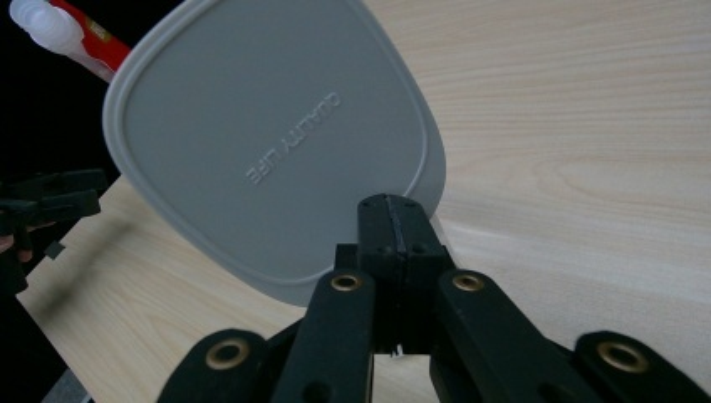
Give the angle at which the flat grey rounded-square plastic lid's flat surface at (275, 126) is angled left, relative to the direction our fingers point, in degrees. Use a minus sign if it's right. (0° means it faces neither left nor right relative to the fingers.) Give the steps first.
Normal (right, down, forward): (0.28, 0.34, -0.90)
Fingers: (-0.01, -0.31, 0.95)
Result: -16

